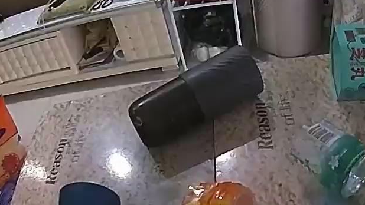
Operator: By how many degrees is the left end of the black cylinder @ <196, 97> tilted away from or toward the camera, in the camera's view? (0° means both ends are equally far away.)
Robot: Toward by 7°
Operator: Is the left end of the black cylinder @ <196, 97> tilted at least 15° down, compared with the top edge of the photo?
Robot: Yes
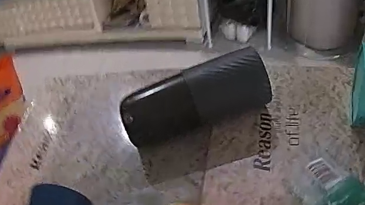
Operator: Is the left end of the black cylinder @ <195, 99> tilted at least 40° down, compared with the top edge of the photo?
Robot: No
